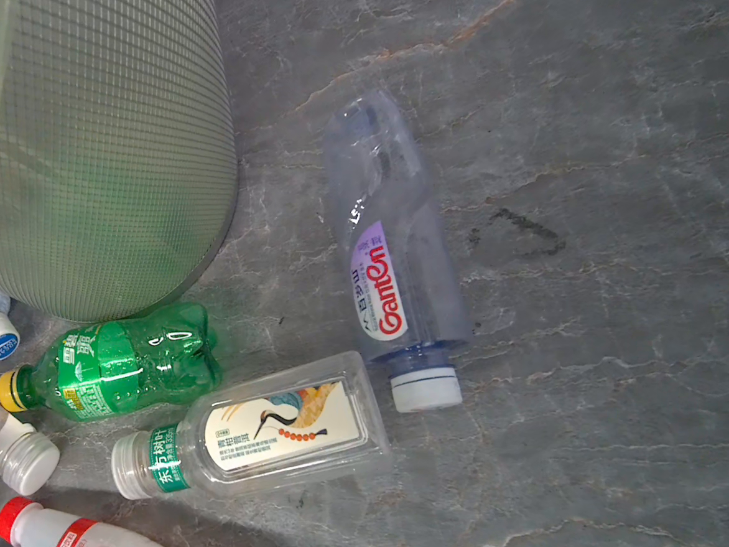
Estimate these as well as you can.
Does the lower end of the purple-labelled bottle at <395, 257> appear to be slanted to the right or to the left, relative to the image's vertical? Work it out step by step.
Ends: lower <428, 409>; upper <360, 97>
Result: right
